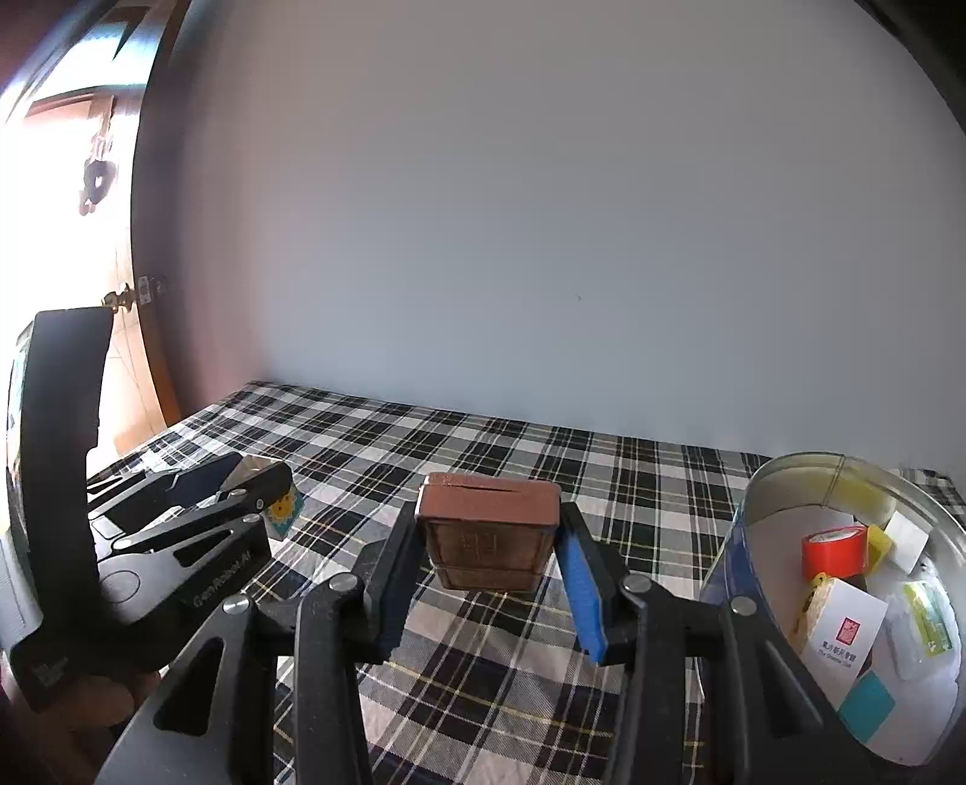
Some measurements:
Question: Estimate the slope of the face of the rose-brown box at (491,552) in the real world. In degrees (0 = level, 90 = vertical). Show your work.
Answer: Normal (right, down, forward): (-0.08, 0.62, -0.78)
Up: (-0.01, -0.92, -0.38)
Result: 74°.

